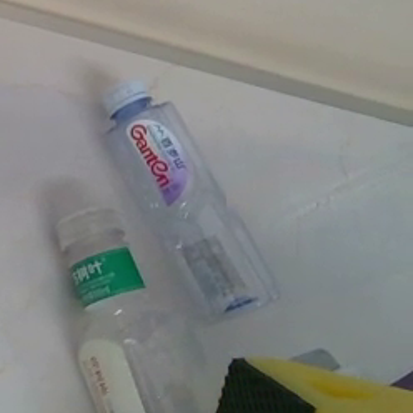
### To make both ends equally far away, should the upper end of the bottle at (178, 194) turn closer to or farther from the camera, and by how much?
turn it closer to the camera by 3°

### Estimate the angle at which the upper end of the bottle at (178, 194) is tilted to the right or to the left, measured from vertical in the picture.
to the left by 29°

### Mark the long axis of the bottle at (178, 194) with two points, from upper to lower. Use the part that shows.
(118, 87) and (244, 312)

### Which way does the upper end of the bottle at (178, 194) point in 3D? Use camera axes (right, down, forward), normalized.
[-0.45, -0.89, 0.01]

